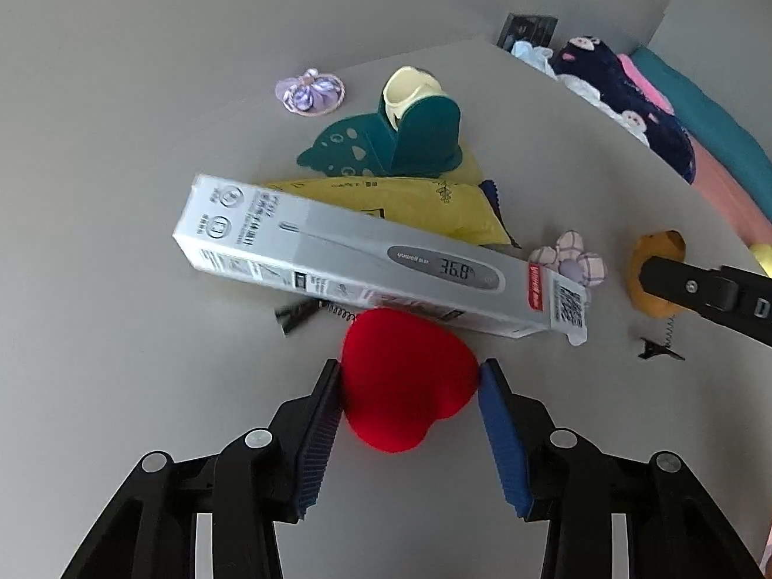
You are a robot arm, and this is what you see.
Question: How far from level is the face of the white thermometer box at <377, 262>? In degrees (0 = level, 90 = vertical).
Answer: 15 degrees.

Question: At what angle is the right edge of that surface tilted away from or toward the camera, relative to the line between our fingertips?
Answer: 14 degrees away.

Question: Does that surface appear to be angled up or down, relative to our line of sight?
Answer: Up.

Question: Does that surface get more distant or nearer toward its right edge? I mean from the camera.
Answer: More distant.

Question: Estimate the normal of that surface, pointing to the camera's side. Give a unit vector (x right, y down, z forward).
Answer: [0.19, -0.25, -0.95]

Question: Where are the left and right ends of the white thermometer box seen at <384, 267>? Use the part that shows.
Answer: <176, 218> and <591, 319>

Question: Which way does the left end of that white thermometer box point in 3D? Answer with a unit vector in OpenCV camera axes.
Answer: [-0.97, -0.23, -0.13]

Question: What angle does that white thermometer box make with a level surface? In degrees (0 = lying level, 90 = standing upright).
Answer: 5 degrees.

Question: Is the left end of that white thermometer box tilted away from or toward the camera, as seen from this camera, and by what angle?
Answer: 9 degrees toward.

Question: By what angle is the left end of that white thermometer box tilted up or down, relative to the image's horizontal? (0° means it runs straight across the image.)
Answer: 14 degrees up.

